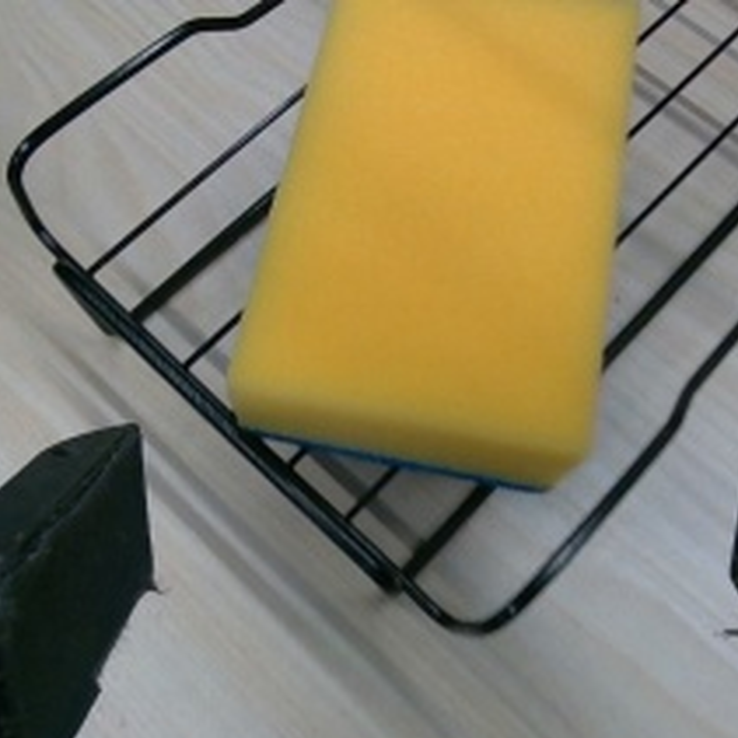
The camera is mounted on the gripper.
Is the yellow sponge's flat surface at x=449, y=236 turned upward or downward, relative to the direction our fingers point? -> Up.
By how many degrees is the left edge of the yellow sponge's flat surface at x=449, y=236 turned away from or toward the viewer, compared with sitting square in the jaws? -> Toward by 1 deg.
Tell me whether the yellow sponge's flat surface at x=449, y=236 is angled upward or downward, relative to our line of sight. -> Up.
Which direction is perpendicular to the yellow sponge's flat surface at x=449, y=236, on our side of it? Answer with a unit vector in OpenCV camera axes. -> [0.03, -0.36, -0.93]
